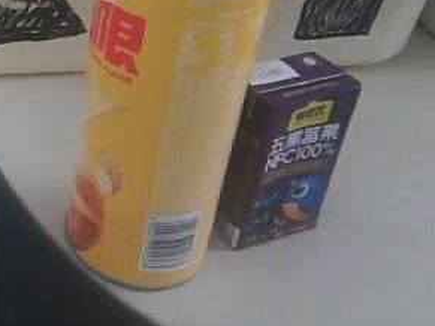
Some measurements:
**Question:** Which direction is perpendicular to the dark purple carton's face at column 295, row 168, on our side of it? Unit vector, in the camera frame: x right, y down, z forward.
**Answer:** (0.55, 0.62, -0.55)

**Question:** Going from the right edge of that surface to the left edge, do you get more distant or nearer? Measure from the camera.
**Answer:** Nearer

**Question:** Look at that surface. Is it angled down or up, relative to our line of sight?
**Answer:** Down

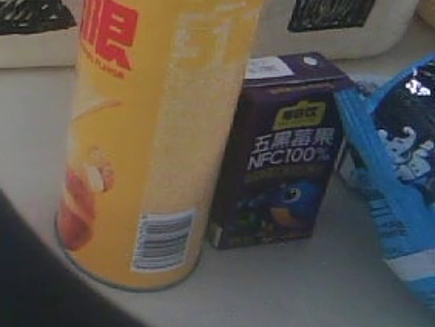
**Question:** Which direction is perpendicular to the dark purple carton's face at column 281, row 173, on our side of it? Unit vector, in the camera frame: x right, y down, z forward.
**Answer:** (0.43, 0.66, -0.61)

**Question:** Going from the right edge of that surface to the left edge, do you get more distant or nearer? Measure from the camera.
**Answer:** Nearer

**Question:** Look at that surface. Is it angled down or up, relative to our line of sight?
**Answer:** Down

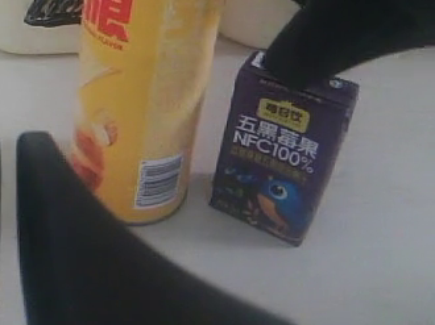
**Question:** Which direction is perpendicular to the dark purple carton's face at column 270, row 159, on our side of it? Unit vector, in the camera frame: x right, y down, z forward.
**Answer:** (-0.29, 0.63, -0.72)

